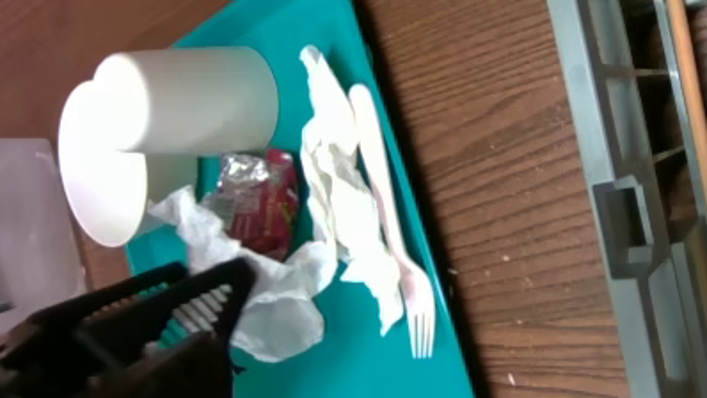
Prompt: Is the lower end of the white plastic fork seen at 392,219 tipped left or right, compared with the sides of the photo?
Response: right

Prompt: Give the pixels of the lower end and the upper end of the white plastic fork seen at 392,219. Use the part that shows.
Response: 434,355 and 352,86

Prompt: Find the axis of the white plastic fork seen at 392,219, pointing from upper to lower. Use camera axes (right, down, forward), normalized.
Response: [0.29, 0.96, -0.02]

